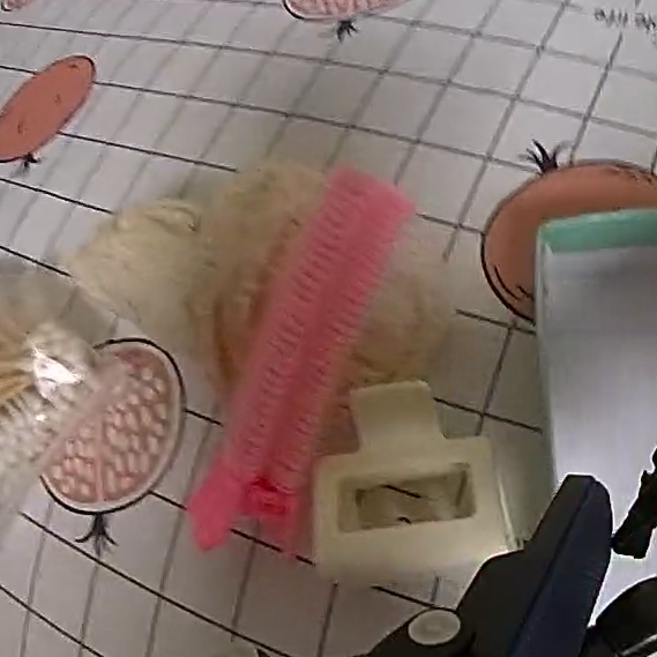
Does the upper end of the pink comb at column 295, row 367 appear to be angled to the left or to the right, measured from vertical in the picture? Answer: To the right.
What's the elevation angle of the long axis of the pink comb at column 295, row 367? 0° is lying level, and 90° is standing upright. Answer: 26°.
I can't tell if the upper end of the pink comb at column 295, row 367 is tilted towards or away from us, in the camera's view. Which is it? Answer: Towards us.
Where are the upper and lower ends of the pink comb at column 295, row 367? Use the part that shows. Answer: column 380, row 179 and column 232, row 562
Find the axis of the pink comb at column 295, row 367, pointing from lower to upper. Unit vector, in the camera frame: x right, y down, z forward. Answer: [0.41, -0.88, -0.24]
